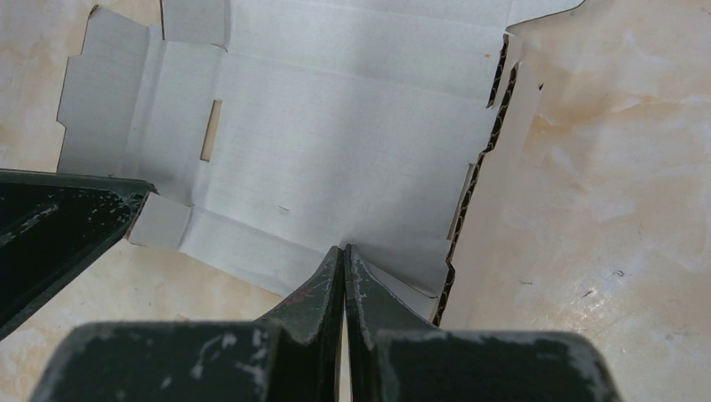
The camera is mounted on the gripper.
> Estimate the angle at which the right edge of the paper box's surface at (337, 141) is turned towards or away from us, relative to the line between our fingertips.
20° towards
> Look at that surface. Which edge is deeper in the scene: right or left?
left
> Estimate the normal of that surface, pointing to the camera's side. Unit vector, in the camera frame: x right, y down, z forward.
x=-0.34, y=0.01, z=-0.94
